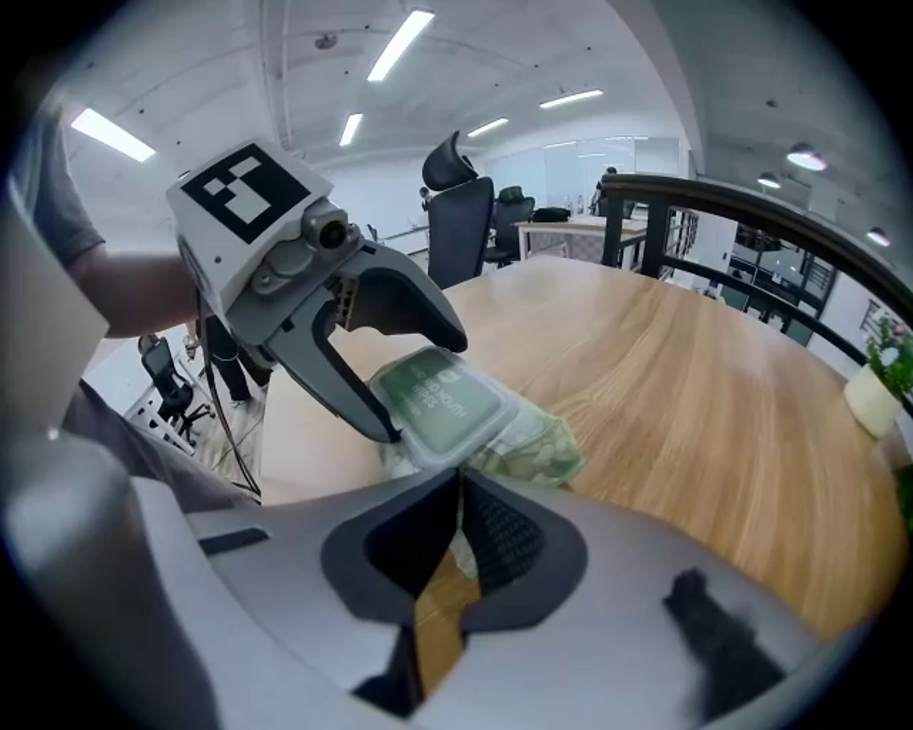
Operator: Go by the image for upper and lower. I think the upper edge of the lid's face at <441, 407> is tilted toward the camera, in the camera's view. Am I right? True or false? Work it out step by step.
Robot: Normal (right, down, forward): x=-0.18, y=-0.73, z=-0.66
Result: False
